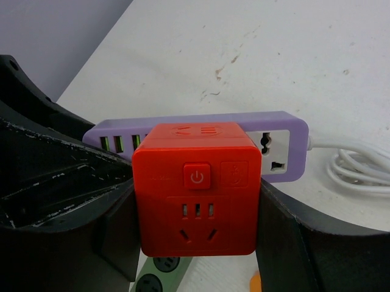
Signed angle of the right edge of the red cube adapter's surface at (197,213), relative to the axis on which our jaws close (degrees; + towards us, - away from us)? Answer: -1
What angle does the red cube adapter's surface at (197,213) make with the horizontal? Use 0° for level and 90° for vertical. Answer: 37 degrees
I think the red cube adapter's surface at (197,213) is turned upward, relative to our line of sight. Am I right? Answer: no
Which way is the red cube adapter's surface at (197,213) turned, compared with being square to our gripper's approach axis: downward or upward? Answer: up
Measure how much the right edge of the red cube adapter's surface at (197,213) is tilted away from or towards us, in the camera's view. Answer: 0 degrees
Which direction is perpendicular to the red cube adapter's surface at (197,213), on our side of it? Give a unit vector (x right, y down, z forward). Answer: x=-0.01, y=0.20, z=-0.98
